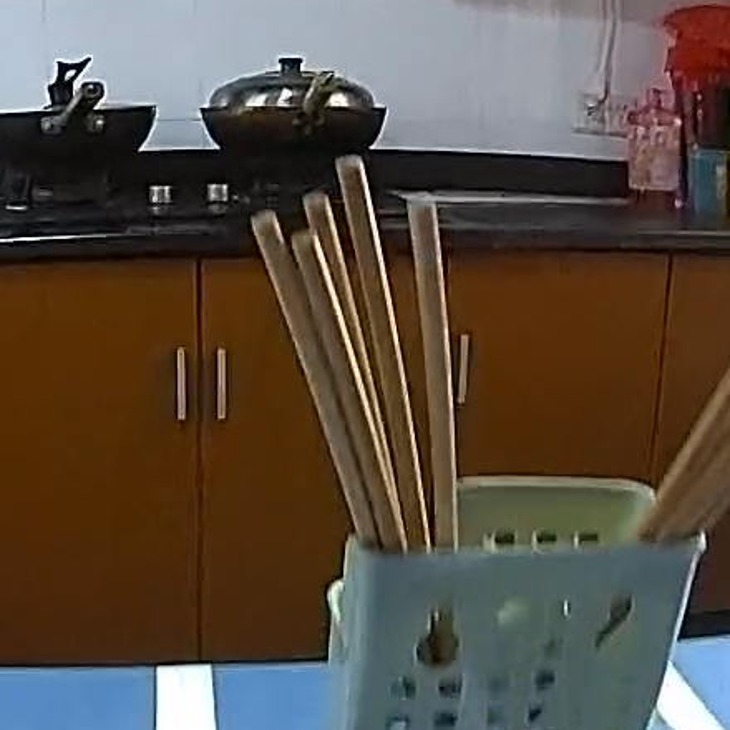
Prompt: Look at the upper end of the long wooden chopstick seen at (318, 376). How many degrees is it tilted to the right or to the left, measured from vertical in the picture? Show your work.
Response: Ends: upper (261, 209); lower (370, 545)
Result: To the left by 18°.

